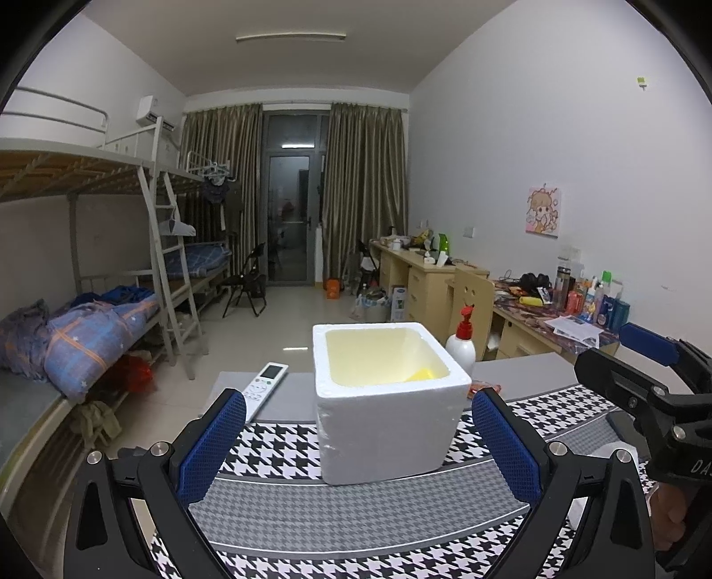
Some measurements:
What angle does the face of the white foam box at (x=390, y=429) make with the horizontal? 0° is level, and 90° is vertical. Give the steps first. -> Normal (right, down, forward): [0.17, 0.28, -0.95]
Up: [0.04, -0.96, -0.26]
Result: 89 degrees
